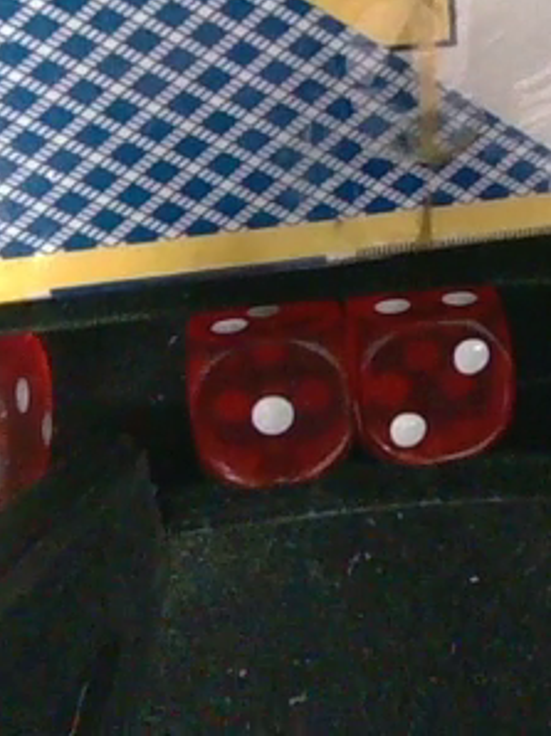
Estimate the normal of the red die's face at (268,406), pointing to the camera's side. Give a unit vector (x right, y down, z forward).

x=-0.03, y=0.32, z=-0.95

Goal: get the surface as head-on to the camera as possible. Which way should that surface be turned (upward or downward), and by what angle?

Turn it 21° up.

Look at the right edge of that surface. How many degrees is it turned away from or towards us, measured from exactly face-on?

2° towards.

